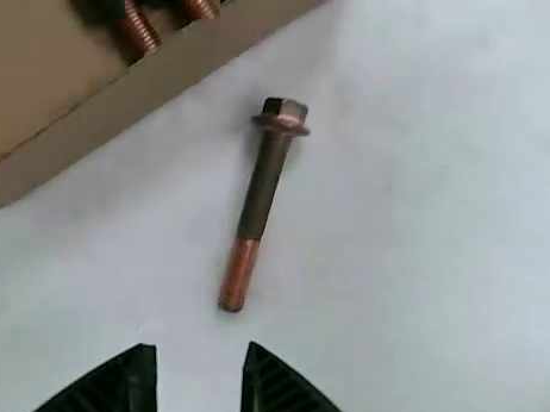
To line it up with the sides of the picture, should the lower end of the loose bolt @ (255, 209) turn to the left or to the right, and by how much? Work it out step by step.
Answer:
Ends: lower (226, 311); upper (287, 98)
Result: turn it to the right by 16 deg
